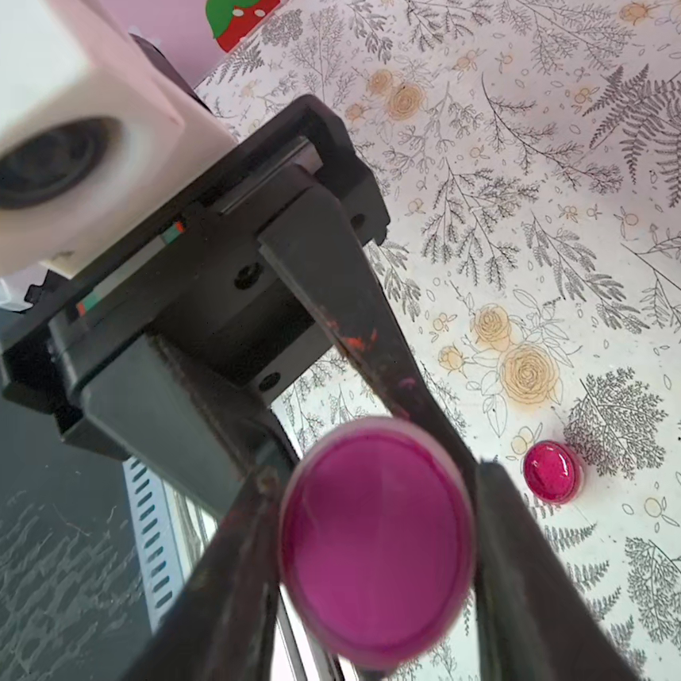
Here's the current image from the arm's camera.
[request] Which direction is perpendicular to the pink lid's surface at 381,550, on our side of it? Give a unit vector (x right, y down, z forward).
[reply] x=-0.14, y=-0.08, z=-0.99
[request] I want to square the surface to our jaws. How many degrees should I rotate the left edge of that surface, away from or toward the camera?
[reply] turn it toward the camera by 5°
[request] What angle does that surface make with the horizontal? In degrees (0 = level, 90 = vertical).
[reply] 23°
